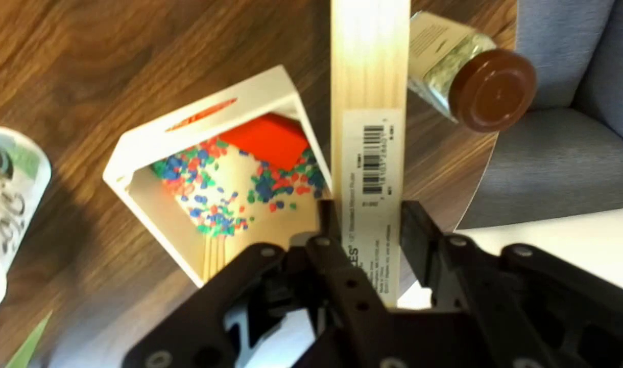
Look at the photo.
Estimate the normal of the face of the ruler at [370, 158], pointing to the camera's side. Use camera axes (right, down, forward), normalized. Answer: (0.04, 0.22, -0.97)
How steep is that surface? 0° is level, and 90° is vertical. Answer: 24 degrees
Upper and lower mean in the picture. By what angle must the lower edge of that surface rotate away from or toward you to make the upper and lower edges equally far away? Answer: Turn it 9 degrees toward me
